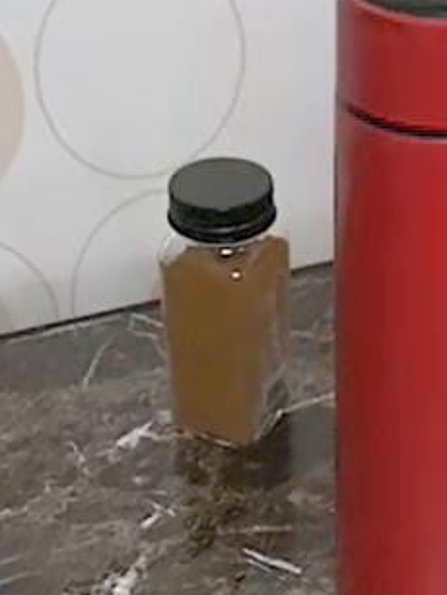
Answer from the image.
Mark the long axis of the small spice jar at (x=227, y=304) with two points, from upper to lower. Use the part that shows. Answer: (x=224, y=158) and (x=231, y=446)
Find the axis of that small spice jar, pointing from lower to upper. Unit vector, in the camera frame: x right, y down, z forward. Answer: [-0.02, -0.86, -0.50]
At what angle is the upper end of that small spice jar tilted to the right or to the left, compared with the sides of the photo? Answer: to the left by 1°
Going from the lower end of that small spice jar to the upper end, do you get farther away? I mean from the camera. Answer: nope
